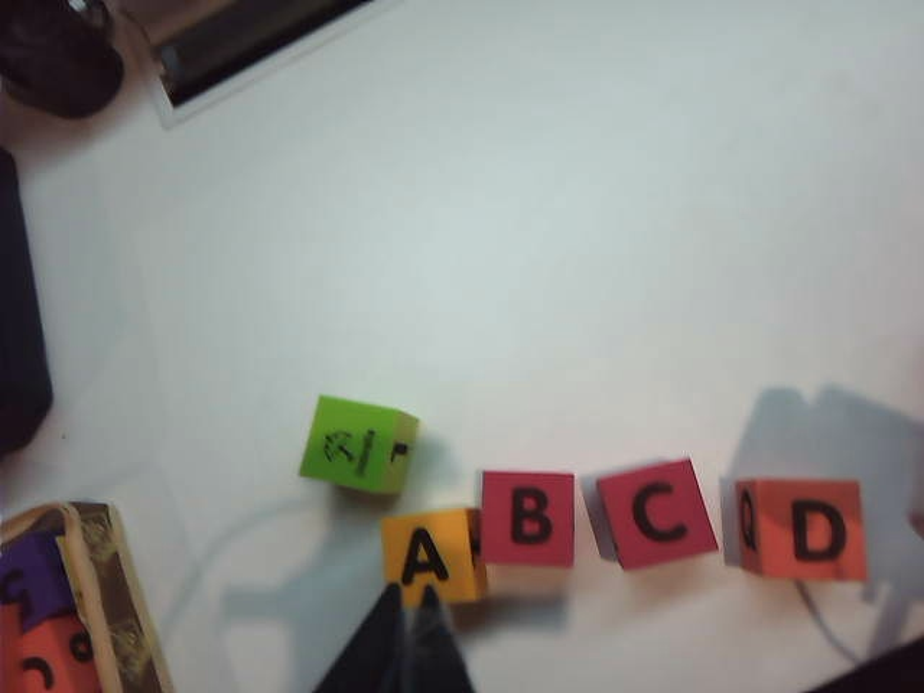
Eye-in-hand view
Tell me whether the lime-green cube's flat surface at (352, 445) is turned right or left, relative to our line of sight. left
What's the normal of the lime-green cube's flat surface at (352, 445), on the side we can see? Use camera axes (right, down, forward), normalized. (-0.18, -0.23, -0.96)
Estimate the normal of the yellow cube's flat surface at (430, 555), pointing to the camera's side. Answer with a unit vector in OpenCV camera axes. (-0.21, -0.25, -0.95)
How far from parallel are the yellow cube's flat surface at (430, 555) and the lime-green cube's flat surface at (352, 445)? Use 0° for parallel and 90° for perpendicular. 2°
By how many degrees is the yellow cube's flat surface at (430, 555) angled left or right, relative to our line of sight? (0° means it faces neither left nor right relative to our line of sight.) 15° left
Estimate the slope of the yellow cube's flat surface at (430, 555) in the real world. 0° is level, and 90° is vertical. 1°
